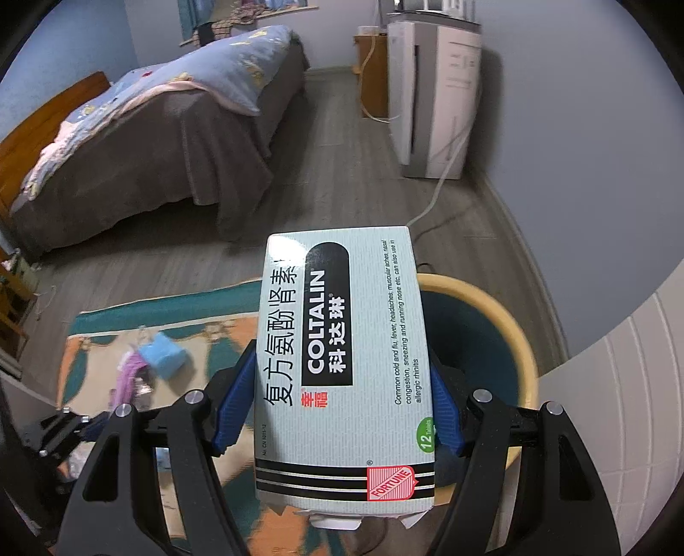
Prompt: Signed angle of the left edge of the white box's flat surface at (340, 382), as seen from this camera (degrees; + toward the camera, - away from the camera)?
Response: -8

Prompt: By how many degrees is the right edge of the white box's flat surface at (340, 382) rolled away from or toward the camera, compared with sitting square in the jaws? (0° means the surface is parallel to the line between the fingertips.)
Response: Toward the camera by 8°

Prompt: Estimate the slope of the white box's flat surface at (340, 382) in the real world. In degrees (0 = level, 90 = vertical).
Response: 8°

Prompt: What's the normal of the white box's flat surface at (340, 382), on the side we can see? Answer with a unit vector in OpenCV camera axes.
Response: (-0.13, -0.48, -0.87)

